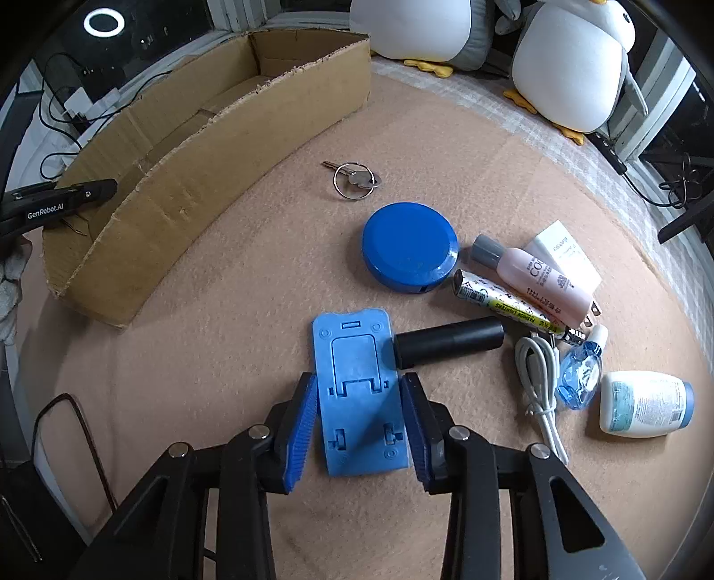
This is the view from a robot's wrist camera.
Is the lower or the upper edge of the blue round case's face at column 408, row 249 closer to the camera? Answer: The lower edge.
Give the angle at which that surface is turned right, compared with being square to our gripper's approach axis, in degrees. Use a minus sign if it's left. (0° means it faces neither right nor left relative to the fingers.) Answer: -2
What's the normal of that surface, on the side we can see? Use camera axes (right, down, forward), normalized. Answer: [-0.03, -0.32, -0.95]
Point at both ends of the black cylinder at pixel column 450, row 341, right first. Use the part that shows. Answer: column 505, row 328 and column 394, row 353
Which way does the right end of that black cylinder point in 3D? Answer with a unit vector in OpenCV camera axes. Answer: [0.98, -0.18, 0.03]
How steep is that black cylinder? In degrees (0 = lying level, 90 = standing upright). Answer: 1°.
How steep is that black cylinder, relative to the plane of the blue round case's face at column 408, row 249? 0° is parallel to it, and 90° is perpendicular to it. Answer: 0°.
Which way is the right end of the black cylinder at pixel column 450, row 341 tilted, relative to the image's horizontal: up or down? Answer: Up.
